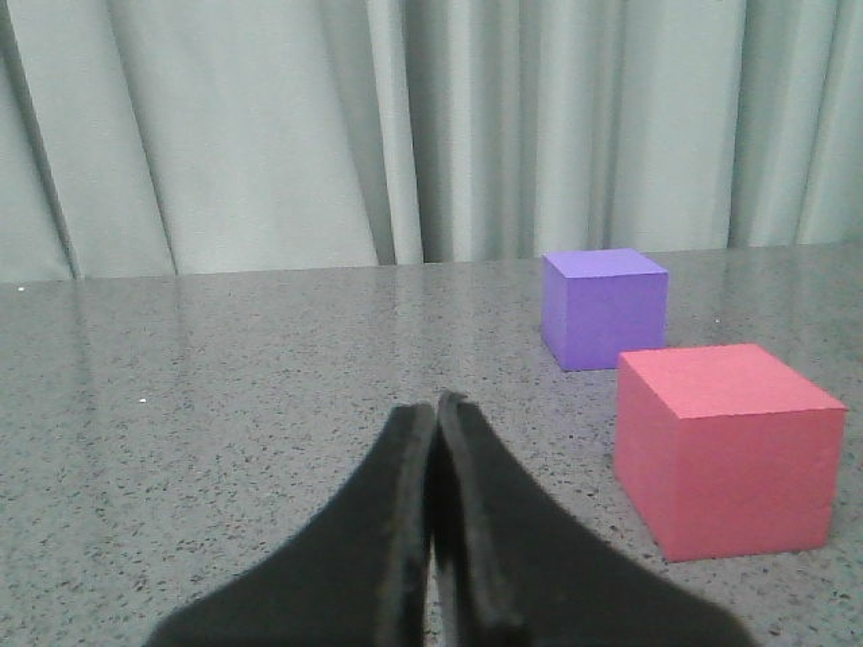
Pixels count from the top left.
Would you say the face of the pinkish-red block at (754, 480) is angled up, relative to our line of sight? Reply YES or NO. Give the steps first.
Normal (right, down, forward): x=0.04, y=0.35, z=-0.94
Result: NO
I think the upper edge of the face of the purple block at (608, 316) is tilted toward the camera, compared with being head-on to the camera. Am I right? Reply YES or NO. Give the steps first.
Normal (right, down, forward): x=0.07, y=0.34, z=-0.94
Result: YES
